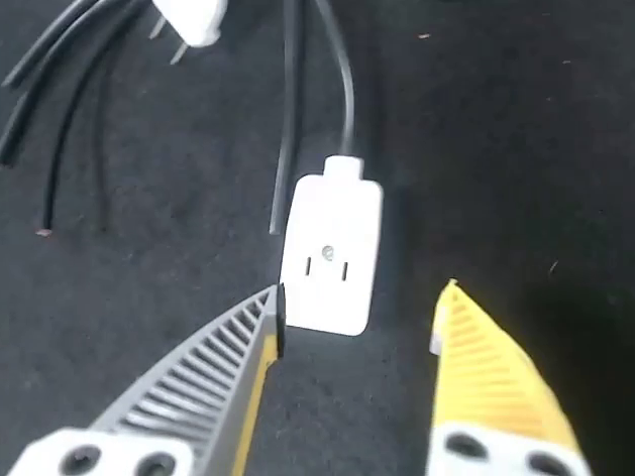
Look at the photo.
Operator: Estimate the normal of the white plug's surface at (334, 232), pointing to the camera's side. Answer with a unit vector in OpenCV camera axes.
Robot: (-0.12, -0.09, -0.99)
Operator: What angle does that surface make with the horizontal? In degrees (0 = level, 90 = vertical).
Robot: 6 degrees.
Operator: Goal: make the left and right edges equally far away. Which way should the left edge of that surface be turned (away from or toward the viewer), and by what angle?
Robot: Turn it toward the viewer by 5 degrees.
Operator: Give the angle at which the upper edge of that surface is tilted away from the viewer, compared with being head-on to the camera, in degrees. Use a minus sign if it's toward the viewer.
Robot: 6
